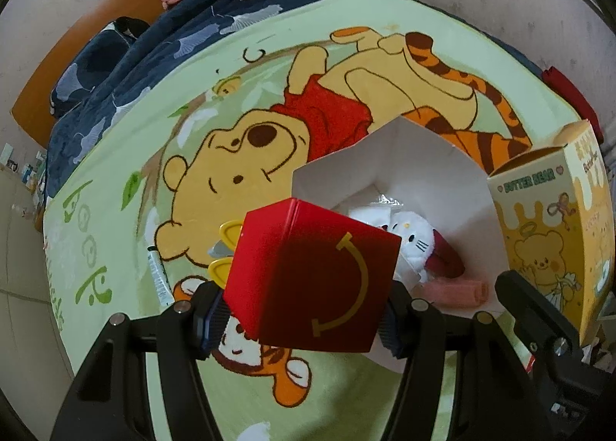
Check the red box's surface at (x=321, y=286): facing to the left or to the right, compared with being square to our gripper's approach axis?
Right.
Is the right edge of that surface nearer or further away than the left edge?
Further away.
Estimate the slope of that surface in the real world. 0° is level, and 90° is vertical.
27°.
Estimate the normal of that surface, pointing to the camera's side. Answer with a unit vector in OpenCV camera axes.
[0.26, -0.05, -0.96]
